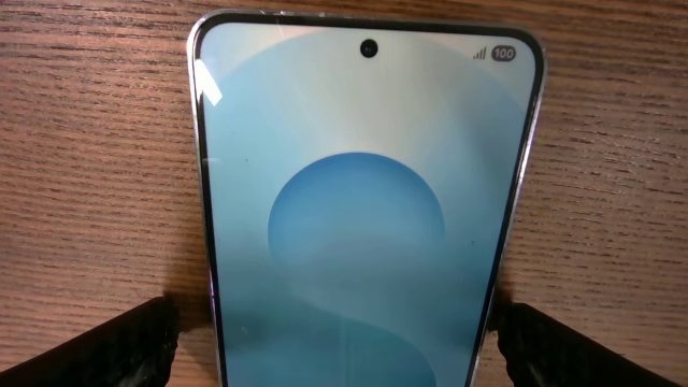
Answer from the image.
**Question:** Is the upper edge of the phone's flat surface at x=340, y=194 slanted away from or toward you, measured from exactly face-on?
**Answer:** Toward me.

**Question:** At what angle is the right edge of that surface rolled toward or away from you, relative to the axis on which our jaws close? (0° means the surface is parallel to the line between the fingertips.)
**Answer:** Away from me by 1°.

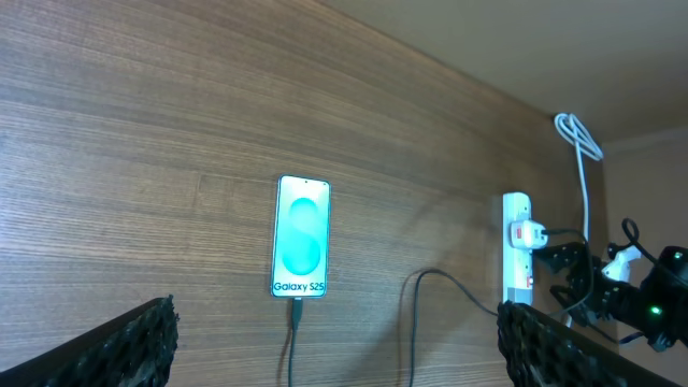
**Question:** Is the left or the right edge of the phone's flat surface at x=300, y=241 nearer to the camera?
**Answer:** The left edge.

